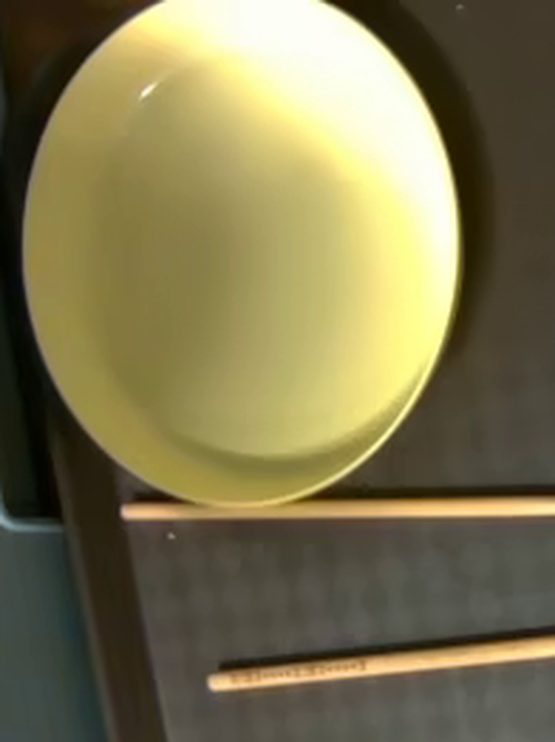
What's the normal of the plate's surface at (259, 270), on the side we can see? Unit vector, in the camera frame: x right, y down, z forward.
(-0.60, -0.04, -0.80)
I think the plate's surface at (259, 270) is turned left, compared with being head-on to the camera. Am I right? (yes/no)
yes
